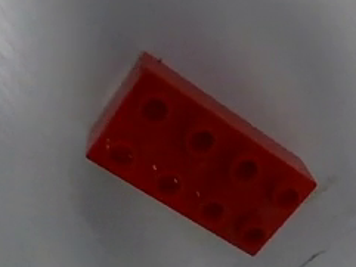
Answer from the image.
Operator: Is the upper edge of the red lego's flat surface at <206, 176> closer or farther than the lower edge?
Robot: closer
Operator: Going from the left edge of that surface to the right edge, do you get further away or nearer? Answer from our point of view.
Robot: further away
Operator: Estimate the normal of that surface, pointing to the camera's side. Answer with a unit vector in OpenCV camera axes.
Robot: (0.09, 0.32, -0.94)
